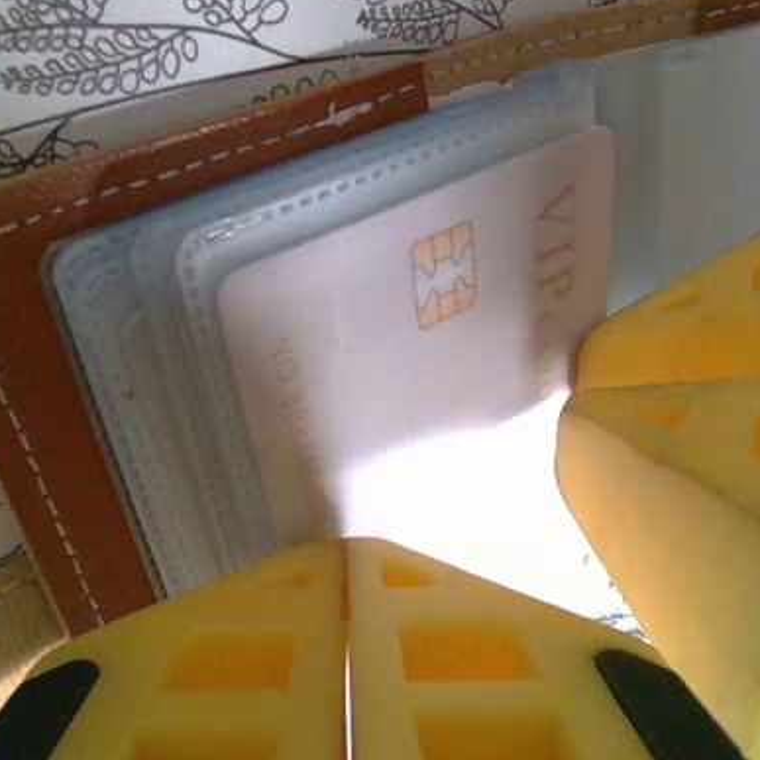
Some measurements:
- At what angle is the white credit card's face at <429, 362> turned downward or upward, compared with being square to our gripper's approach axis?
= 2 degrees up
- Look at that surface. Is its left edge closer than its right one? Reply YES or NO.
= YES
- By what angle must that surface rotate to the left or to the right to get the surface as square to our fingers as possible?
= Turn it 30 degrees left
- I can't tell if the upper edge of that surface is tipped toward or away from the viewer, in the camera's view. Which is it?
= Toward
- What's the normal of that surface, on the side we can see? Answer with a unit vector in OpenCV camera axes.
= (0.55, 0.43, -0.72)
